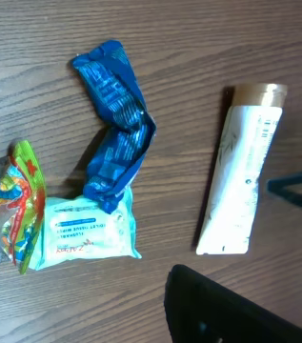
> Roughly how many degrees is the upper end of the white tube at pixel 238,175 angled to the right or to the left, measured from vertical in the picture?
13° right.
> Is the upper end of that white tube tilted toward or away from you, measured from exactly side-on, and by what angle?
4° toward.
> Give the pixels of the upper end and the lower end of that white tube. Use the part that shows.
259,83 and 219,260
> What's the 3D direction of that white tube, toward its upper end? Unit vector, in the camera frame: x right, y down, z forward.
[0.16, -0.98, -0.10]
